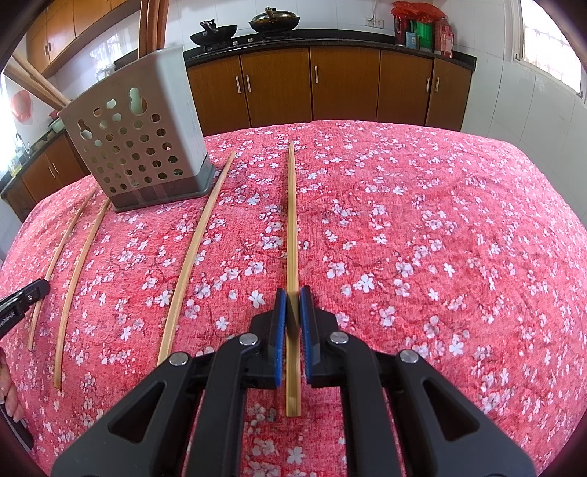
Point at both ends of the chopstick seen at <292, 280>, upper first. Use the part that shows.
<291, 141> and <293, 416>
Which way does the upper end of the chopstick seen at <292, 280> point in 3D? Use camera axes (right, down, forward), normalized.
[-0.01, -0.76, 0.65]
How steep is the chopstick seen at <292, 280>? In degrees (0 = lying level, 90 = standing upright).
0 deg
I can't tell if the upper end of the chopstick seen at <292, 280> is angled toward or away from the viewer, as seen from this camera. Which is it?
away
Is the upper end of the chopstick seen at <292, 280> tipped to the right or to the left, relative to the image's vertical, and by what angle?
0 deg
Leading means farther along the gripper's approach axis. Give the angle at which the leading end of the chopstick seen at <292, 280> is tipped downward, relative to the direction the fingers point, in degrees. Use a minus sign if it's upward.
-34
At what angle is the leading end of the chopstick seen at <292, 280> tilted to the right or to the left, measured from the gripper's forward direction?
1 deg left
